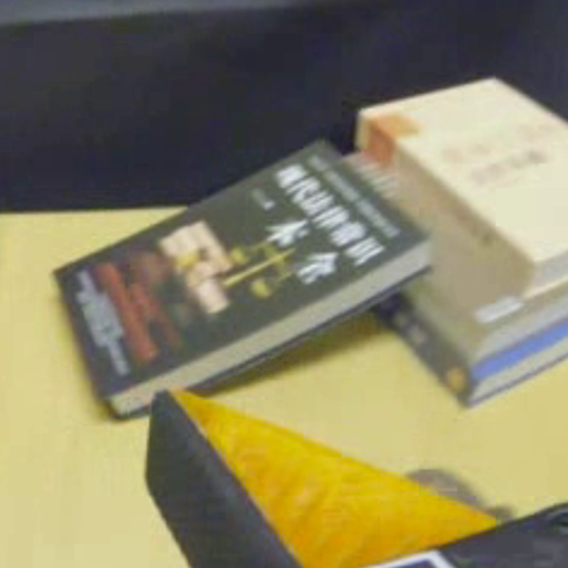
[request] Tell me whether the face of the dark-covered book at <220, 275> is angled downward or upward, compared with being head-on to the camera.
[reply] upward
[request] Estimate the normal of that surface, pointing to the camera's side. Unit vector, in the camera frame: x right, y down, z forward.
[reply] x=-0.23, y=-0.58, z=-0.78
